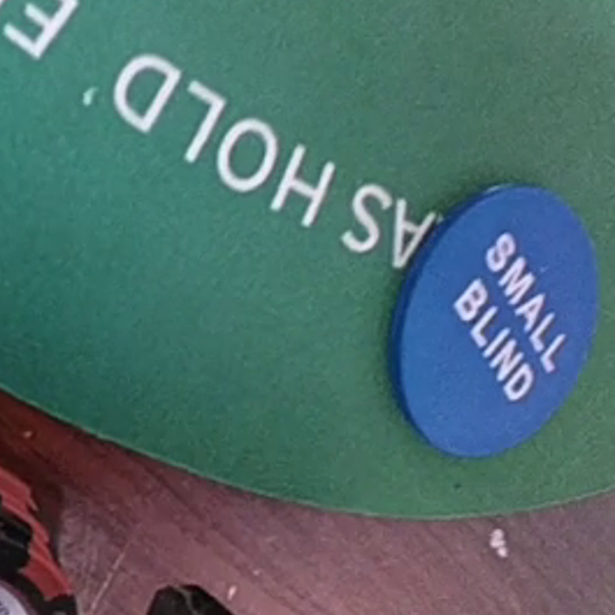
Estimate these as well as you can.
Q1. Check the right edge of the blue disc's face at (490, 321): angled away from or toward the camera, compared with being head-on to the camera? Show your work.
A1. Normal (right, down, forward): [0.44, 0.24, -0.87]
Result: Away from the camera.

